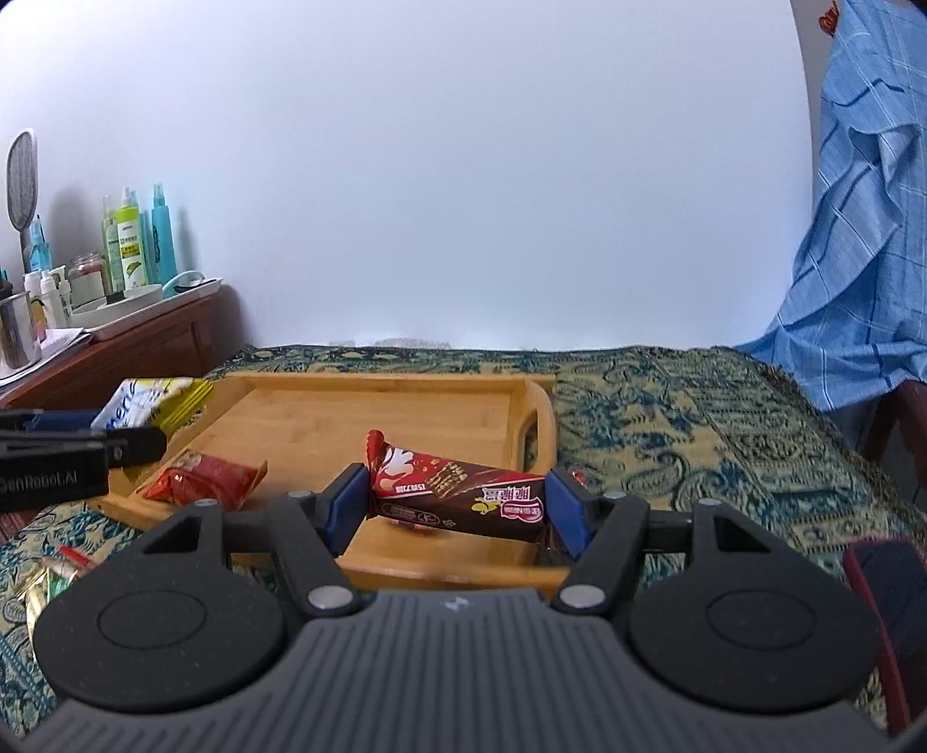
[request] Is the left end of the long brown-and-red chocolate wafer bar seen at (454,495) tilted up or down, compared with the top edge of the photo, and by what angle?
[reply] up by 13°
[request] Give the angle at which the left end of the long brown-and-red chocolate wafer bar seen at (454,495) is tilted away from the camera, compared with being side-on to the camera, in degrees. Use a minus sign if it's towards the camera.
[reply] 3
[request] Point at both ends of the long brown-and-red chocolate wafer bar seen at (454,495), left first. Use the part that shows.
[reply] (357,471) and (552,515)
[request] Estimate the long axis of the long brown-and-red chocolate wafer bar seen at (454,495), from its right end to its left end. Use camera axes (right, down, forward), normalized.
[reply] [-0.98, -0.20, 0.09]
